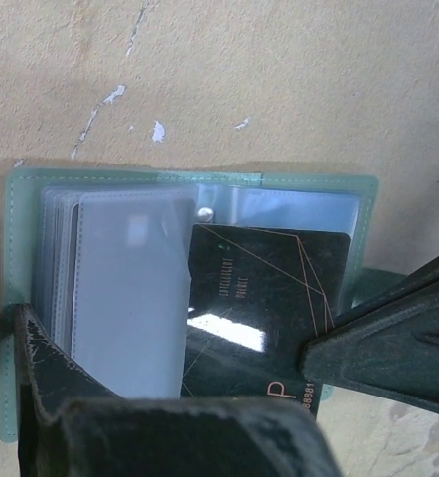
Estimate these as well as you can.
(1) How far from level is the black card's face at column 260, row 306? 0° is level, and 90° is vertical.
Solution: 26°
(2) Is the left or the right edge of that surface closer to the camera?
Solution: The left edge
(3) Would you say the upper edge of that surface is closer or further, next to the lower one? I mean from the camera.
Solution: Closer
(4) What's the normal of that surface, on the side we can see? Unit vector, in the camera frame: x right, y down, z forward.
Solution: (0.24, 0.19, -0.95)
